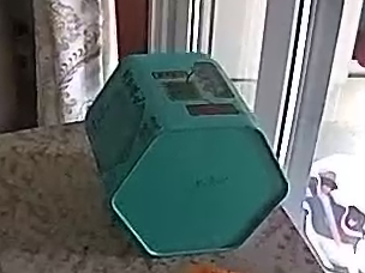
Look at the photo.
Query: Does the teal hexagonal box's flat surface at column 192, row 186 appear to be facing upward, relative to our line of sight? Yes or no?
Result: no
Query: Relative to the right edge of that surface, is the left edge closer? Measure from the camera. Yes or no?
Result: yes
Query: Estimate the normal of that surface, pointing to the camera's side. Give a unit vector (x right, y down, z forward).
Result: x=0.28, y=0.56, z=-0.78
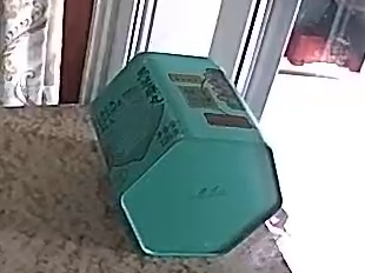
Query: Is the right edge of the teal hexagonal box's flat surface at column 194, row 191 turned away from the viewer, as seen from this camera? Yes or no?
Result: yes
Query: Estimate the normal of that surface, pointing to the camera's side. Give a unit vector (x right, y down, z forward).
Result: x=0.29, y=0.62, z=-0.72
